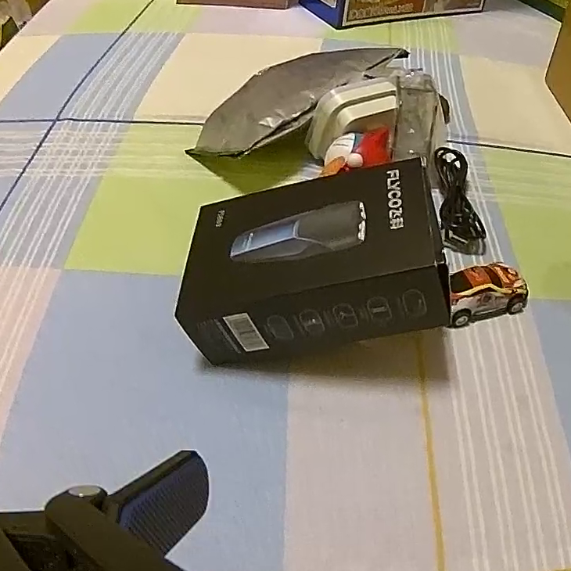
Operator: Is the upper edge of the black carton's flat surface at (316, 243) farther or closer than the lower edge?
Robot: farther
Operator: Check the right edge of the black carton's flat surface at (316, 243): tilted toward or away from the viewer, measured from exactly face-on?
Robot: toward
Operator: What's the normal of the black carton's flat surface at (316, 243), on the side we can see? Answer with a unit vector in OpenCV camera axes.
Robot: [-0.37, -0.60, -0.71]
